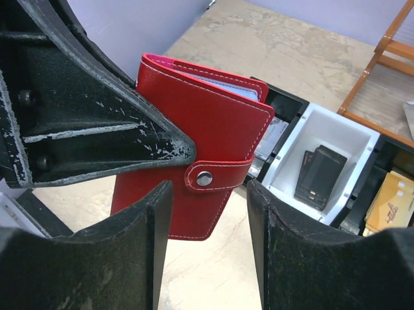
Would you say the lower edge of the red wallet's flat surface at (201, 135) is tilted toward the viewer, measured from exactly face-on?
No
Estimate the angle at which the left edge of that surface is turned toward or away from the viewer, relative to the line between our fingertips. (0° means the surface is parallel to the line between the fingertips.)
12° toward the viewer
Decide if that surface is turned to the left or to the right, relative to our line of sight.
To the right
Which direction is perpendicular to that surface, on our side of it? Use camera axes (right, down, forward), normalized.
(0.19, 0.46, -0.87)
